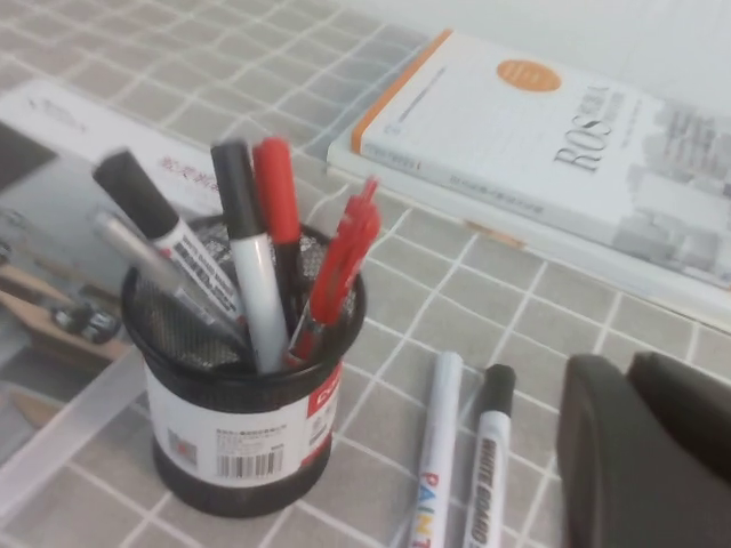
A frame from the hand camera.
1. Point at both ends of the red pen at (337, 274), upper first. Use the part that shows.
(379, 182) and (295, 365)
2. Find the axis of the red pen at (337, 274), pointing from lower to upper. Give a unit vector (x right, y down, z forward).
(0.41, -0.88, -0.26)
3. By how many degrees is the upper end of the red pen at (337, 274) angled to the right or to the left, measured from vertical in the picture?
25 deg right.
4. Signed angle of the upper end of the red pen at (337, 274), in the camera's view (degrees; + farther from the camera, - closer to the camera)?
-16
